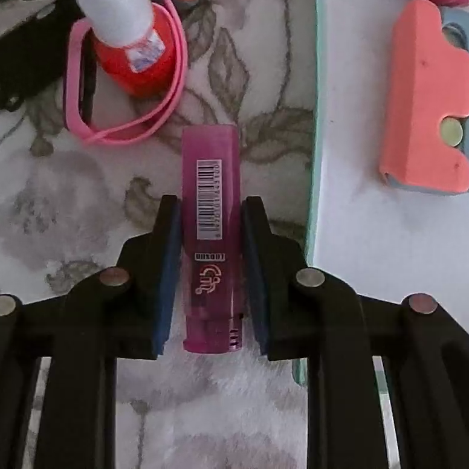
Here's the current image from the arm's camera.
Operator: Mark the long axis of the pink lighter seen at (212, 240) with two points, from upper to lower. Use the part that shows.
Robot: (206, 125) and (218, 353)
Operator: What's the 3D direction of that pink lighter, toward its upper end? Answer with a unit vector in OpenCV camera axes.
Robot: [-0.06, -0.99, -0.11]
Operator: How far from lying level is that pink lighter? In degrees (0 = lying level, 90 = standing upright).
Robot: 3°
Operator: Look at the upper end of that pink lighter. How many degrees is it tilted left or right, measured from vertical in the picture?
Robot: 3° left
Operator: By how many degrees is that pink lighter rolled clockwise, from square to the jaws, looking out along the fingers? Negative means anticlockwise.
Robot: -4
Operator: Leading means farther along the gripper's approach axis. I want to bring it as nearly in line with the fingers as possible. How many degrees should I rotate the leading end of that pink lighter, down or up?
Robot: turn it 62° down
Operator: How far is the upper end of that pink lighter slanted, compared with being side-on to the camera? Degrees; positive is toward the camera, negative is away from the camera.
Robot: 8
